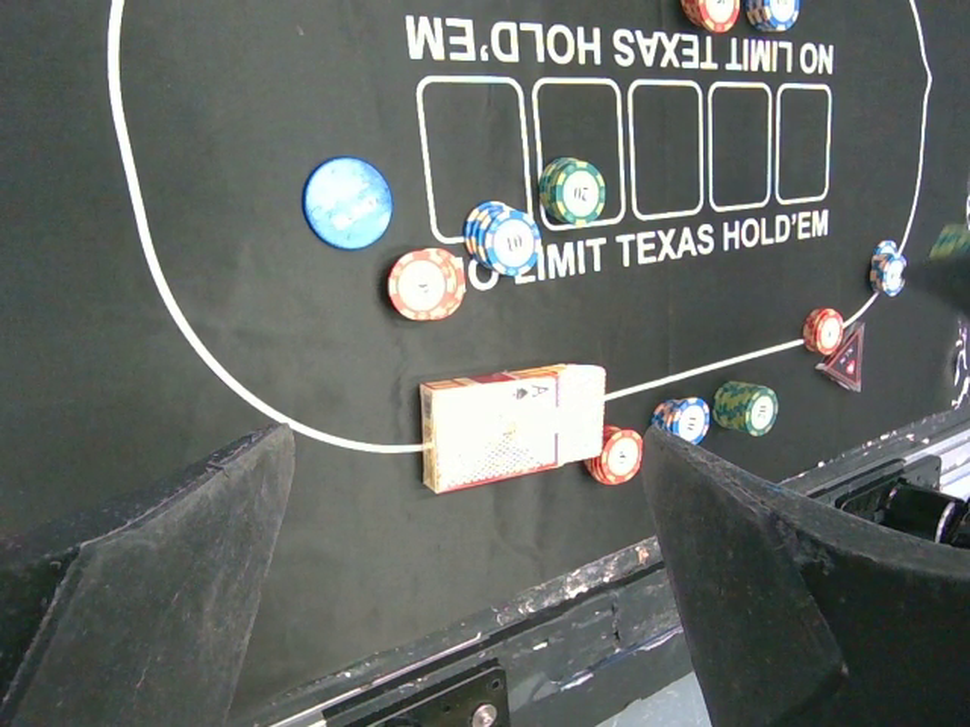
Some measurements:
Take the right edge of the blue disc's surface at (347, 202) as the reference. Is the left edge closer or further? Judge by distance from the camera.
Closer.
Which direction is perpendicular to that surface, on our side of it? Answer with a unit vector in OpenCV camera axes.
[0.48, 0.16, -0.86]
